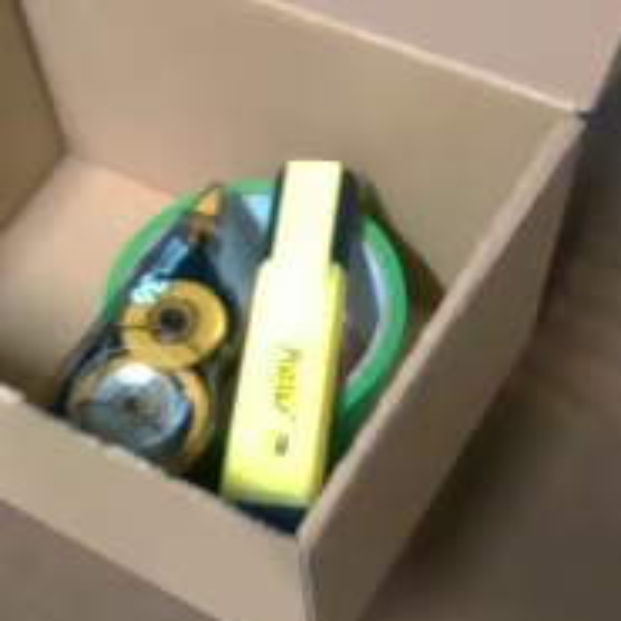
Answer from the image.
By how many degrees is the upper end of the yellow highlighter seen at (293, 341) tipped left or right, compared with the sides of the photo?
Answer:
right by 8 degrees
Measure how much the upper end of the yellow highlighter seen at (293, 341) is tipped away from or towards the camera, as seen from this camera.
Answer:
away from the camera by 30 degrees
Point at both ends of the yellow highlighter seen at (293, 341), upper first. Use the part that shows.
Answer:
(319, 160) and (269, 511)
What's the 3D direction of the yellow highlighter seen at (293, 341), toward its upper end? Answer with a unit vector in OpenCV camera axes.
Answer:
(0.11, -0.85, 0.51)
